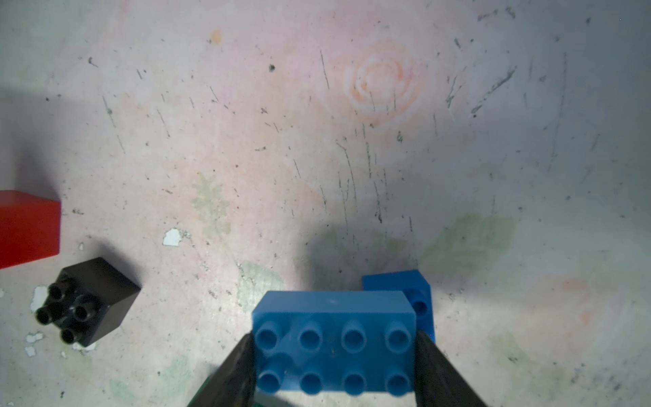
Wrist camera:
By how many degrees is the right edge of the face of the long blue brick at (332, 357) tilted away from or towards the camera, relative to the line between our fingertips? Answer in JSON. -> {"direction": "none", "degrees": 0}
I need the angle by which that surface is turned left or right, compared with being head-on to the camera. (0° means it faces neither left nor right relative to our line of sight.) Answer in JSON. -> {"direction": "none", "degrees": 0}
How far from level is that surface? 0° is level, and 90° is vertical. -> 6 degrees.
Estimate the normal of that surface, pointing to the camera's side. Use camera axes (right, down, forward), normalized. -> (-0.02, 0.03, -1.00)
